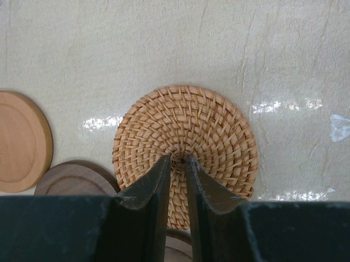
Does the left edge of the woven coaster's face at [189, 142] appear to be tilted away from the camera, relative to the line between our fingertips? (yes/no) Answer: yes
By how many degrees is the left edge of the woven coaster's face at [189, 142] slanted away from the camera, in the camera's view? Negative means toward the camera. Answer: 9
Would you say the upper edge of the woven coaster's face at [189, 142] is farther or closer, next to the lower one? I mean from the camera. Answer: closer
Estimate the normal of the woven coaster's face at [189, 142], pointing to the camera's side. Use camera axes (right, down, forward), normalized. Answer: x=-0.22, y=0.11, z=-0.97
